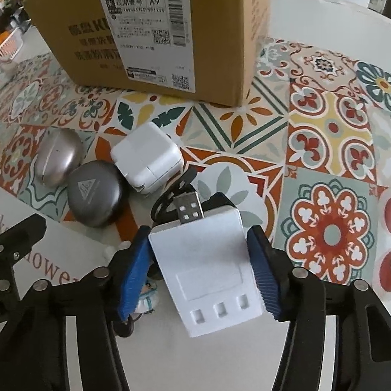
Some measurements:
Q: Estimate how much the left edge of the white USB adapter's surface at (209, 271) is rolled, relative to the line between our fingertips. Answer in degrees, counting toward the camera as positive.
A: 3
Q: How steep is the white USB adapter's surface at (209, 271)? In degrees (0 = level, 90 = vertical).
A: 26 degrees
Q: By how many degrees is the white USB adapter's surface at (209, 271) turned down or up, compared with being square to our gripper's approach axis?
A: up by 15 degrees
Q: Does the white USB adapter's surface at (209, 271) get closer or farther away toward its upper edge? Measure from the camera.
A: closer
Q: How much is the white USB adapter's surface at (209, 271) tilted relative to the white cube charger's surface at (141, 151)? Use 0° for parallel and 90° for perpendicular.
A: 27 degrees
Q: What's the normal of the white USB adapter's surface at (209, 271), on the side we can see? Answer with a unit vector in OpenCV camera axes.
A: (0.03, 0.09, -1.00)
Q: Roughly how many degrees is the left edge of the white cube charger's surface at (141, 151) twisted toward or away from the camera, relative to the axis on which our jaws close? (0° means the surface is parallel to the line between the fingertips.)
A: away by 9 degrees
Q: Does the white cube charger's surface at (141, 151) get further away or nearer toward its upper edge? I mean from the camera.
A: further away
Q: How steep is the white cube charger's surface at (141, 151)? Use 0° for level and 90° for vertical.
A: 1 degree
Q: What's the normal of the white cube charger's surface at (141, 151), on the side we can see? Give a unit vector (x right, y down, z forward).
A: (-0.17, -0.33, -0.93)
